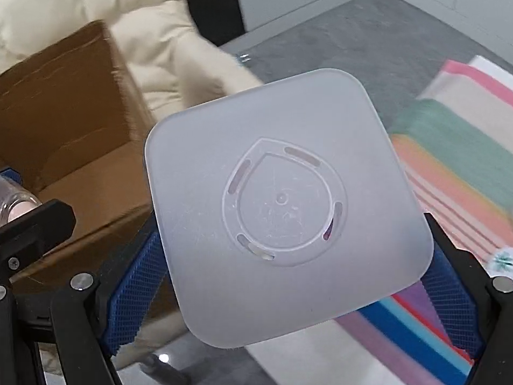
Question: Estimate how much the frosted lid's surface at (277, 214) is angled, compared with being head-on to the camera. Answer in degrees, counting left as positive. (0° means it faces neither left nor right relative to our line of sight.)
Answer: 3

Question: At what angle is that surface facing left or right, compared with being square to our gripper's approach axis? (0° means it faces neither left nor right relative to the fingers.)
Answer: Left by 1°.

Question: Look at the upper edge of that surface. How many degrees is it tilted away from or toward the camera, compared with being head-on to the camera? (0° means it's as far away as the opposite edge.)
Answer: Away by 8°.

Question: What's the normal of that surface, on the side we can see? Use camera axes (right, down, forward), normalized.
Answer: [-0.11, -0.20, -0.97]

